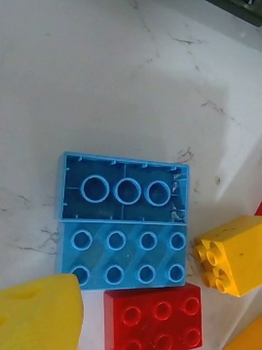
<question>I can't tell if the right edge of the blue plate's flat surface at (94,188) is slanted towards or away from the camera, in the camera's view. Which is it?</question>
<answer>away from the camera</answer>
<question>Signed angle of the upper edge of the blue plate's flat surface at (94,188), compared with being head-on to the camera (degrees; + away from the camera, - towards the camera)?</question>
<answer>4</answer>
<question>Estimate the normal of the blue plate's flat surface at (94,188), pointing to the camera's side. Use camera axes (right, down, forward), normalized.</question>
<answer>x=0.33, y=-0.10, z=-0.94</answer>
